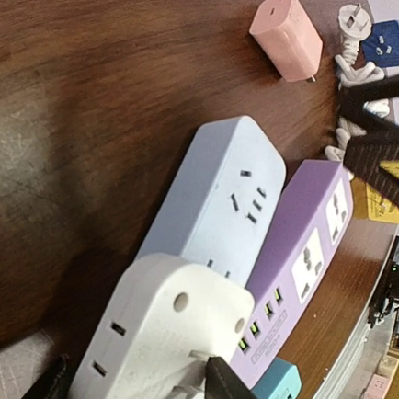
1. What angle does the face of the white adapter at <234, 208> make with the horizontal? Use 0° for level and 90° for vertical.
0°
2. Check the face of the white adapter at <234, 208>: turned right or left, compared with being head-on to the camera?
Right
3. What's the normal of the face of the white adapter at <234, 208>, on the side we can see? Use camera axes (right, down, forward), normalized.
x=0.70, y=0.07, z=-0.71
